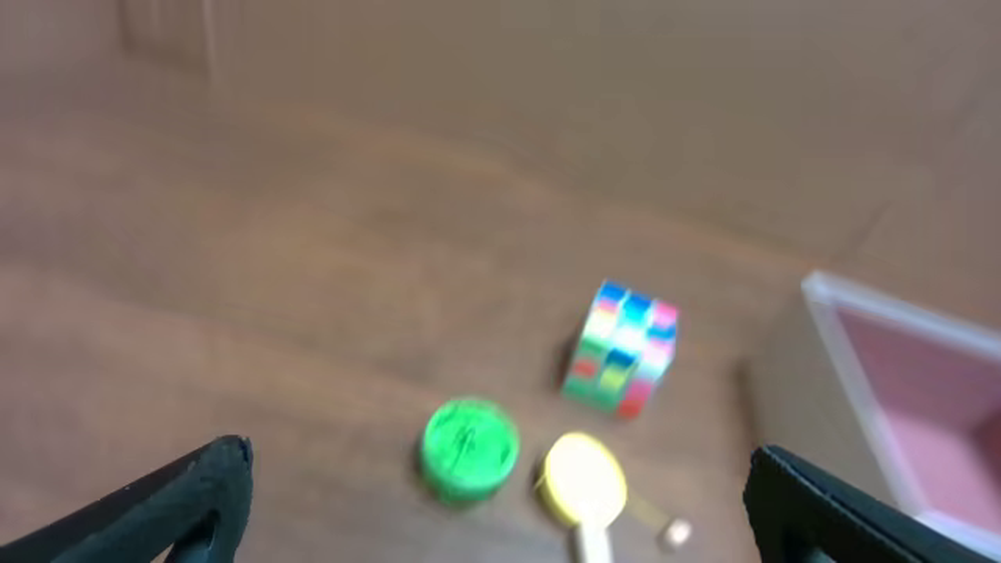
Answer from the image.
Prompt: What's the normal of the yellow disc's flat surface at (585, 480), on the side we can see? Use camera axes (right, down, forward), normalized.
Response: [0.36, -0.72, -0.60]

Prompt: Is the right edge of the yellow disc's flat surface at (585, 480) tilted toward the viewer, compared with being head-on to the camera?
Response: nope

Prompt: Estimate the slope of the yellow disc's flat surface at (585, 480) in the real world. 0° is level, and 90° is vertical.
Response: 8°

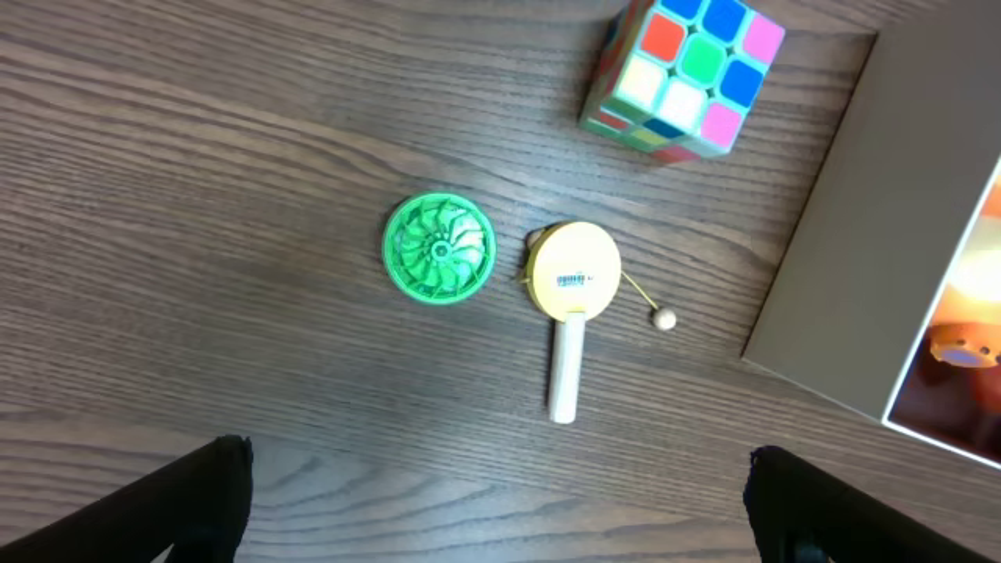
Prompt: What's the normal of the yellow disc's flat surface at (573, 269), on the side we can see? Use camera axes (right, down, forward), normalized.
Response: [0.27, 0.15, -0.95]

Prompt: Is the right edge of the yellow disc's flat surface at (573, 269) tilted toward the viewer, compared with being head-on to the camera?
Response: nope

